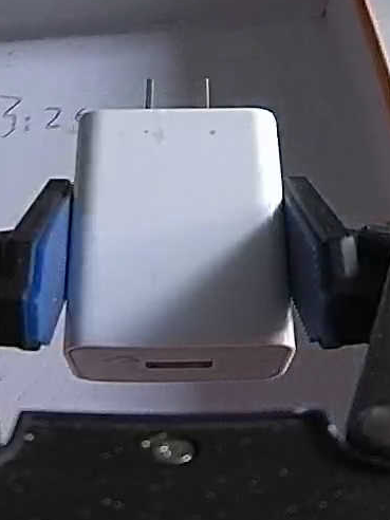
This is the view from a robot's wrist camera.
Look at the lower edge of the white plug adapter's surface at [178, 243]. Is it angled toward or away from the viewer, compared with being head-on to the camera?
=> toward
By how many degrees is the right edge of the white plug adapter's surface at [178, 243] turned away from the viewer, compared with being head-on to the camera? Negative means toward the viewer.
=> 0
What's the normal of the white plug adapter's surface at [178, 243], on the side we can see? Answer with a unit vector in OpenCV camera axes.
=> x=0.02, y=-0.41, z=-0.91
